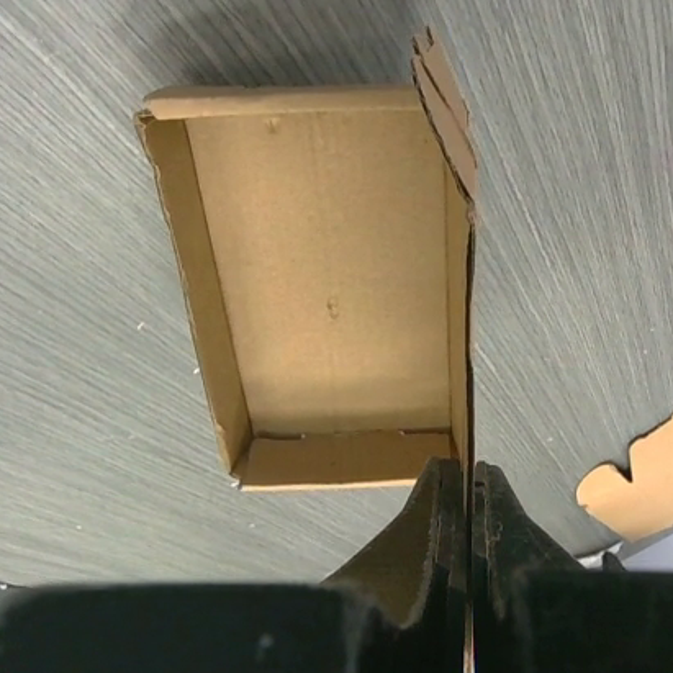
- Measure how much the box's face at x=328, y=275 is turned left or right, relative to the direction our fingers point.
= 4° right.
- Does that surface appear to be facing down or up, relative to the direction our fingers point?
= Up.
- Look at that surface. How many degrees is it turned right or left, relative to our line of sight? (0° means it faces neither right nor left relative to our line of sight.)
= 7° left.
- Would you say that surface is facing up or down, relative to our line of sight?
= Down.
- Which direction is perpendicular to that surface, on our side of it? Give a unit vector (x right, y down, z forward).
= (-0.10, 0.49, -0.86)
